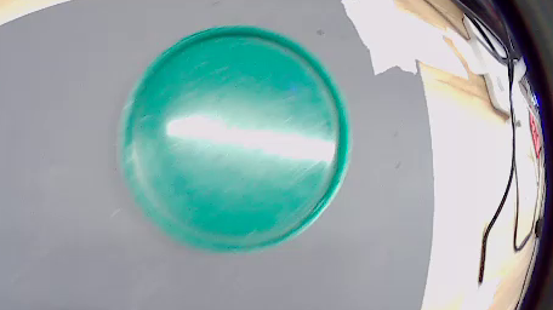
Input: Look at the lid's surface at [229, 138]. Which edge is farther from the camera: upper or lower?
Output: Upper
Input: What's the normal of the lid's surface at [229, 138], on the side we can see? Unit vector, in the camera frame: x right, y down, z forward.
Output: (0.15, -0.14, -0.98)
